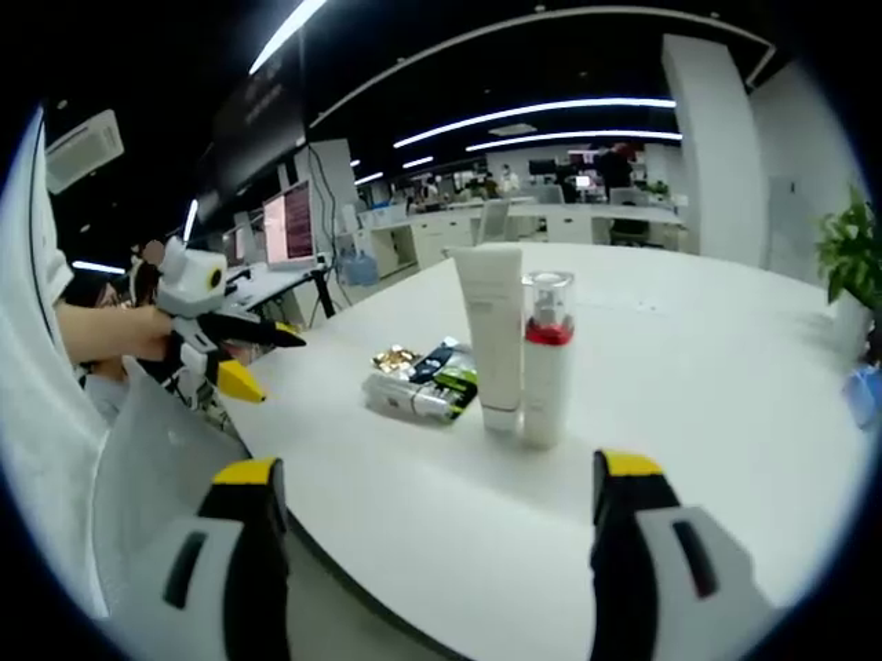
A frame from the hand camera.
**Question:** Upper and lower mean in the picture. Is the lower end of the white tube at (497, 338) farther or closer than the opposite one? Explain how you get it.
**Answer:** Ends: lower (500, 432); upper (490, 245)
Axis, upper to lower (right, down, forward): (0.13, 0.91, 0.40)
Result: Farther.

